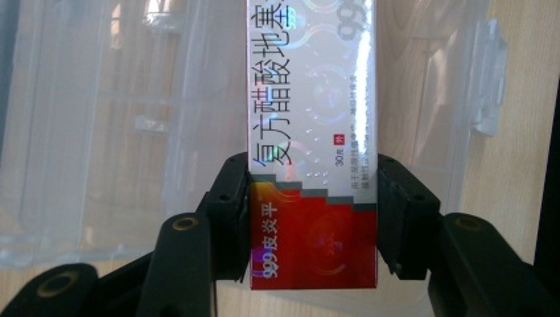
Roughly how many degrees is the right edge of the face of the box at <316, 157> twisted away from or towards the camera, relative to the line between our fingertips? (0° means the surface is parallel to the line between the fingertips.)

2 deg towards

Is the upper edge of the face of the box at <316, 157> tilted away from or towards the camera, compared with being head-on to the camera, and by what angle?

0 deg

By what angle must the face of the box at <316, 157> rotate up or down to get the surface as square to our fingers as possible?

Turn it 17 deg down

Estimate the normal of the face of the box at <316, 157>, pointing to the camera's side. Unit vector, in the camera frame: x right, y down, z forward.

[-0.03, 0.01, -1.00]

